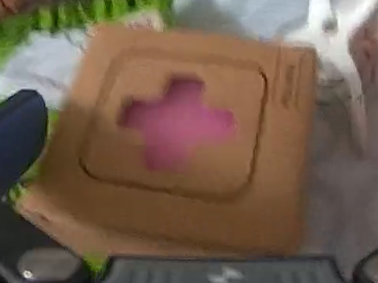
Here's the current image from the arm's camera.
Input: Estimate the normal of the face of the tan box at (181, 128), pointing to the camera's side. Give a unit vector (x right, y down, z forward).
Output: x=-0.03, y=-0.58, z=-0.81
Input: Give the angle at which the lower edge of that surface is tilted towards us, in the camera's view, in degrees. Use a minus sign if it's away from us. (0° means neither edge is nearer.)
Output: 37
